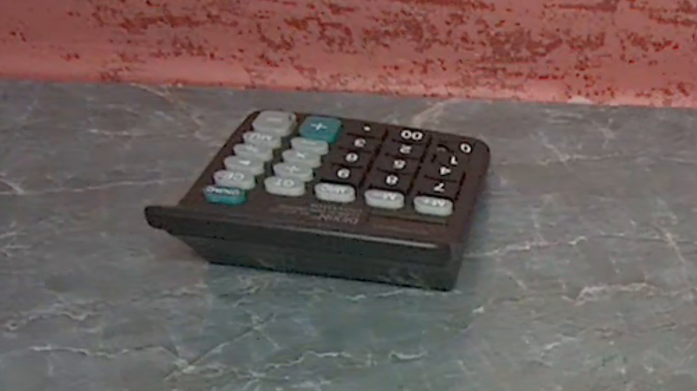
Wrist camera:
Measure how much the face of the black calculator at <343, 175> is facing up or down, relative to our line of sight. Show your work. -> Normal (right, down, forward): (-0.05, -0.90, -0.43)
Result: up by 65°
